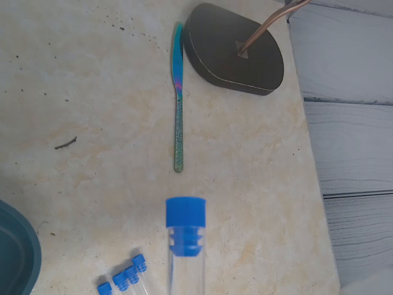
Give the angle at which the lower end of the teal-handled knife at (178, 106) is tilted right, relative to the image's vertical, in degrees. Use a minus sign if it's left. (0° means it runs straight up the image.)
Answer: 1
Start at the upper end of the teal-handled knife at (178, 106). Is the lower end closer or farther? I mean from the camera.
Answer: closer
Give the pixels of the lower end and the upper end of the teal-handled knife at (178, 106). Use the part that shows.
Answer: (179, 172) and (177, 22)
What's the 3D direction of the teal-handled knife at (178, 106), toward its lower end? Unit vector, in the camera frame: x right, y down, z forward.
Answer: x=0.03, y=0.93, z=-0.37
